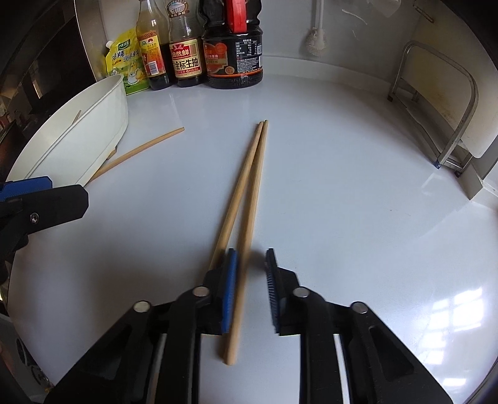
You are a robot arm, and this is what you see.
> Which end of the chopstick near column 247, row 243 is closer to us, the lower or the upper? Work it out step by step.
Ends: lower column 229, row 365; upper column 264, row 120
Axis, upper to lower (right, down, forward): (-0.13, 0.83, -0.54)
Result: lower
